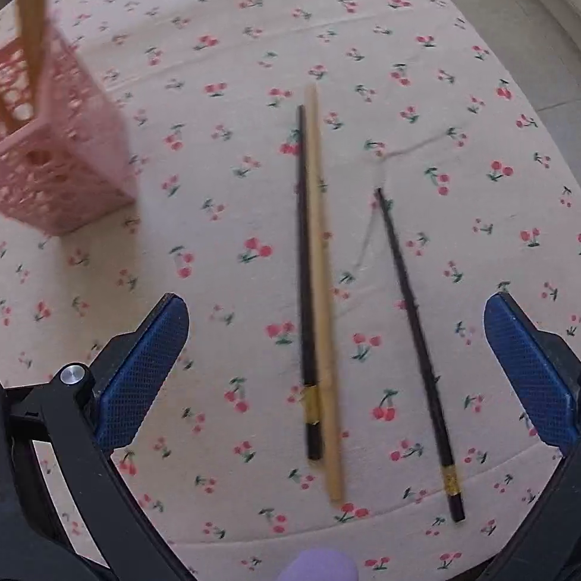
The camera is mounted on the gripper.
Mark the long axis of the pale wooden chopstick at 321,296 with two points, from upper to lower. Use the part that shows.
310,84 and 336,503
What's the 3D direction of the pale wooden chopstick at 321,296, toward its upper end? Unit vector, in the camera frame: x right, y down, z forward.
(-0.04, -0.99, 0.10)
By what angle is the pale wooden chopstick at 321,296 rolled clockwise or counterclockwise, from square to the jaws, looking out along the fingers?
counterclockwise by 5 deg
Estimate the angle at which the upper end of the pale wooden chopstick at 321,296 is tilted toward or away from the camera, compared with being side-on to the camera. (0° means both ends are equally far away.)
away by 6 deg
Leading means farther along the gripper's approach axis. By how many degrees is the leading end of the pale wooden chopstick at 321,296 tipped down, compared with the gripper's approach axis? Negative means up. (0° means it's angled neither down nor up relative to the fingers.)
-55
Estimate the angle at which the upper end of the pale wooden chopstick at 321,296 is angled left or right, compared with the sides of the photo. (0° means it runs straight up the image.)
left by 4 deg
